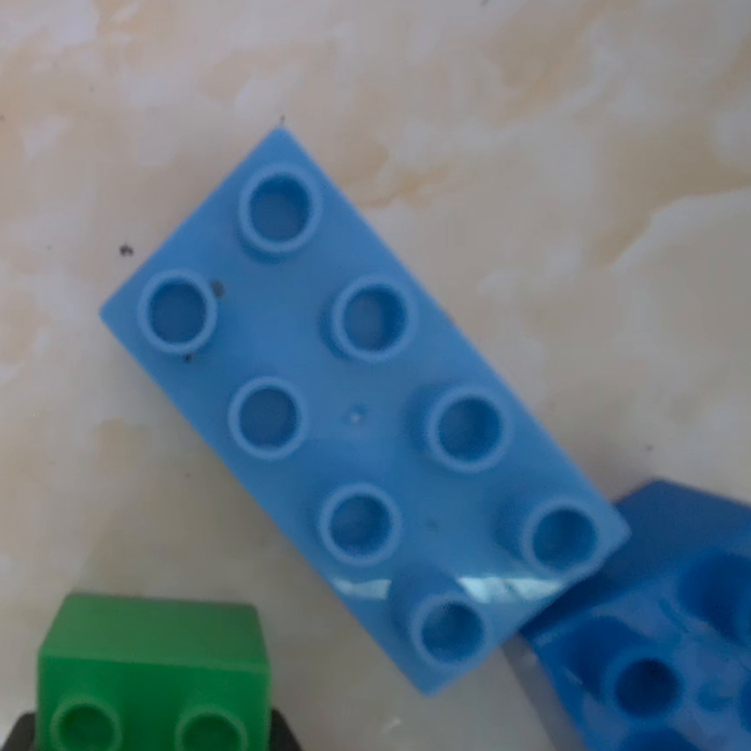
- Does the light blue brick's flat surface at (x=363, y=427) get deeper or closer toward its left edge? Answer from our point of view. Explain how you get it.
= Normal (right, down, forward): [0.29, 0.01, -0.96]
Result: Closer.
